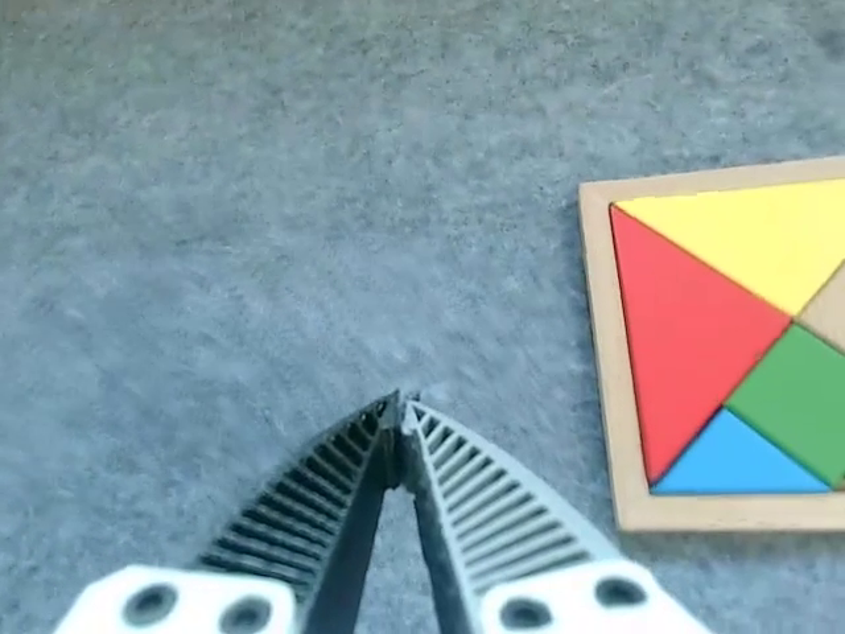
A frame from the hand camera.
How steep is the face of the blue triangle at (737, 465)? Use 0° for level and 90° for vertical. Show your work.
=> Normal (right, down, forward): x=-0.18, y=-0.38, z=-0.91
Up: x=-0.19, y=-0.40, z=-0.90
Result: 2°
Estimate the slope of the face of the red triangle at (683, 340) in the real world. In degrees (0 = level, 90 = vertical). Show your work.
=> Normal (right, down, forward): x=-0.19, y=-0.39, z=-0.90
Up: x=-0.19, y=-0.40, z=-0.90
Result: 1°
